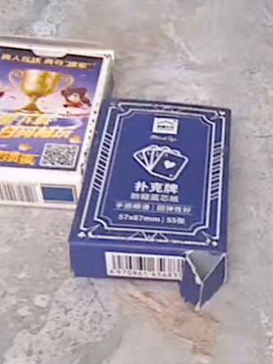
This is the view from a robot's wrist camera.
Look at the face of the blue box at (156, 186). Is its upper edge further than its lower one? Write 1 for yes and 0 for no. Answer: 1
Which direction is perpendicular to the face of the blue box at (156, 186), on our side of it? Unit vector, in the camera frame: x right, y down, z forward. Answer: [0.01, -0.77, -0.64]
